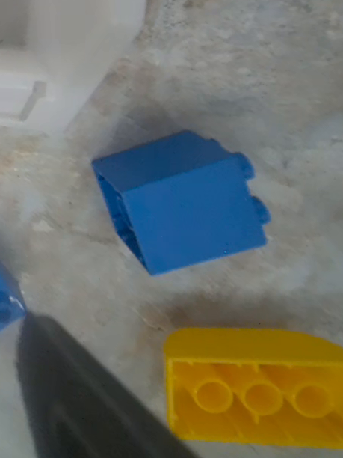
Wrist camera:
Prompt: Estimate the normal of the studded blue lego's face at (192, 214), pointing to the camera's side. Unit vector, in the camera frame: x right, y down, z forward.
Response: [0.37, 0.39, -0.85]

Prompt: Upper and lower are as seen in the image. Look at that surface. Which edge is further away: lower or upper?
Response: The lower edge.

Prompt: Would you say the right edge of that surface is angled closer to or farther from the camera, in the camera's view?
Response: Farther from the camera.

